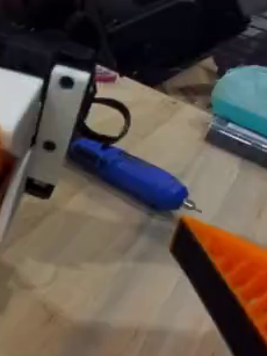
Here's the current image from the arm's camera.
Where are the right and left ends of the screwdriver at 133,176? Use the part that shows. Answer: 200,211 and 71,143
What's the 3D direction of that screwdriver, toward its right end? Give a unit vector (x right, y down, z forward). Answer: x=0.86, y=0.49, z=-0.15
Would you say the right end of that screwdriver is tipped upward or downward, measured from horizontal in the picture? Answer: Downward
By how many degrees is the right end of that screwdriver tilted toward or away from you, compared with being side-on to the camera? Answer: 9 deg toward me
